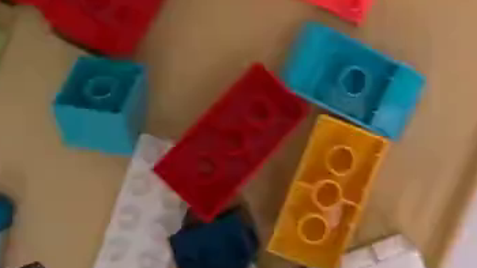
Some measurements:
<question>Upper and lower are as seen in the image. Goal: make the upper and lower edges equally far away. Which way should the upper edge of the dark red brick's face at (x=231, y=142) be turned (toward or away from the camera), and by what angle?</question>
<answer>turn it 3 deg toward the camera</answer>
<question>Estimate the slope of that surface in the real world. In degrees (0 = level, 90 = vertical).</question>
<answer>12 deg</answer>
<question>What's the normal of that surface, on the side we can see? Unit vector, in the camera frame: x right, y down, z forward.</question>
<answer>x=0.01, y=-0.07, z=-1.00</answer>
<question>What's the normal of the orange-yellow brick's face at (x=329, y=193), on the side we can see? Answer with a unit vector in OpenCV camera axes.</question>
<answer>x=-0.16, y=0.09, z=-0.98</answer>
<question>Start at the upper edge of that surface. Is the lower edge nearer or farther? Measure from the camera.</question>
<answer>farther</answer>
